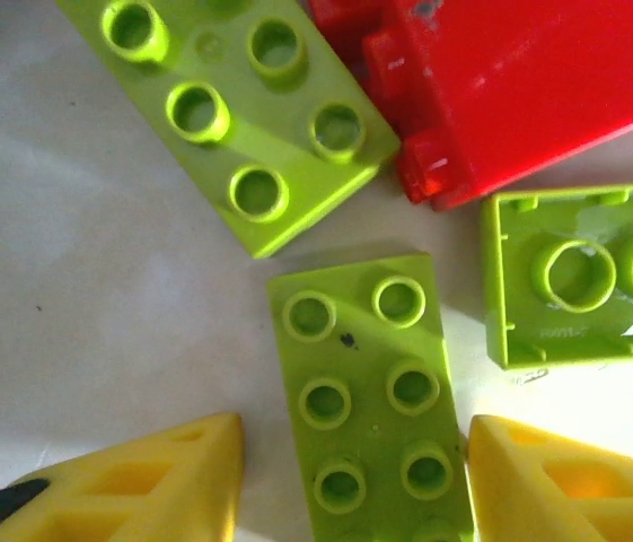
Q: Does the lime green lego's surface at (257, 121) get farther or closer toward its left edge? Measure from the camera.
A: farther
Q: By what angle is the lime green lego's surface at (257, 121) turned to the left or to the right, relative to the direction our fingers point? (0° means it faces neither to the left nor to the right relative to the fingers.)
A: 2° left
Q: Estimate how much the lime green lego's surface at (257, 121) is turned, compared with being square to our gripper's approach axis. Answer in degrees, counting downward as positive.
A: -20
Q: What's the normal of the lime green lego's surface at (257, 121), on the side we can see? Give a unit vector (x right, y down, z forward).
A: (-0.12, 0.10, -0.99)
